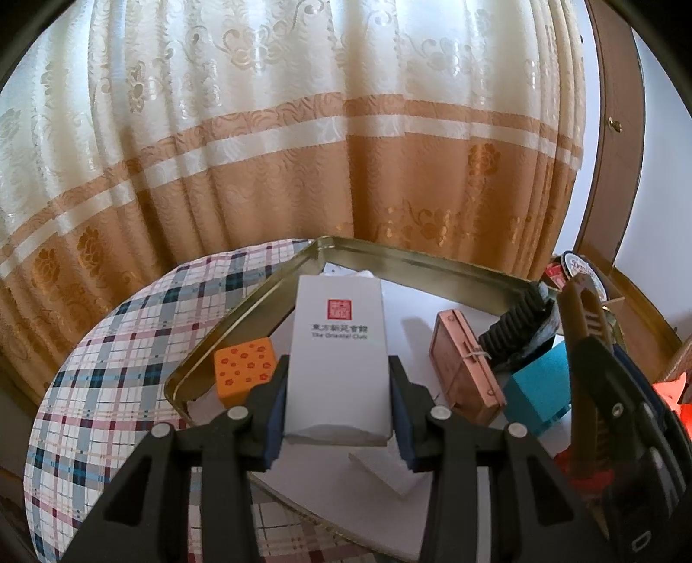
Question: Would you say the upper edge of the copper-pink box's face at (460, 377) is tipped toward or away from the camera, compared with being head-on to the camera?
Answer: Toward

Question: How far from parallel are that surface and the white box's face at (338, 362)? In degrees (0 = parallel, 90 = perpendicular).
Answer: 84°

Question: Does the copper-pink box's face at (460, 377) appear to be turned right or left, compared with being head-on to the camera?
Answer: Left

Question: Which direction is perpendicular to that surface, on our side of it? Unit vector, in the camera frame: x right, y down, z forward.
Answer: x=-0.99, y=0.12, z=-0.09

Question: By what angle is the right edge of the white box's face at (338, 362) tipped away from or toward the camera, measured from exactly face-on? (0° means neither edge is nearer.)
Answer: Away by 5°

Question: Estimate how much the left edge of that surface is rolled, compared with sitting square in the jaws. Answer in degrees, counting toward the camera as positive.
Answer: 4

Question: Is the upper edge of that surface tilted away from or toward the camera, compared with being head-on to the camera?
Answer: Away

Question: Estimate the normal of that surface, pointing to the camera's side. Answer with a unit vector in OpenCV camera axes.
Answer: x=0.10, y=-0.63, z=-0.77

